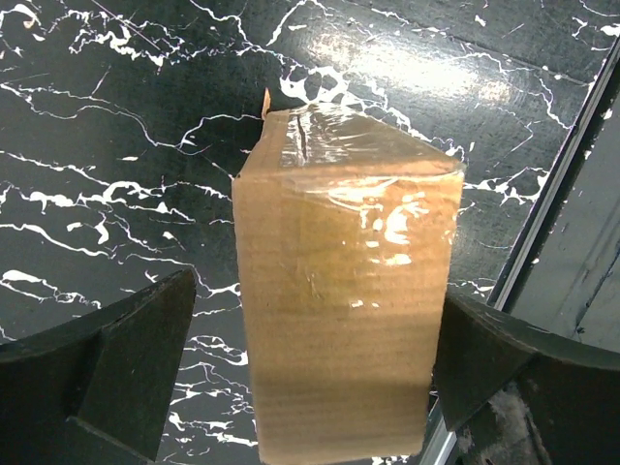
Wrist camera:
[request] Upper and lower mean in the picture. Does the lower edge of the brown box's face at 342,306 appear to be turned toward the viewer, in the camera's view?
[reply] No.
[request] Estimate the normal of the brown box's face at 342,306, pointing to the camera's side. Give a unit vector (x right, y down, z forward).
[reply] x=0.06, y=0.38, z=-0.92
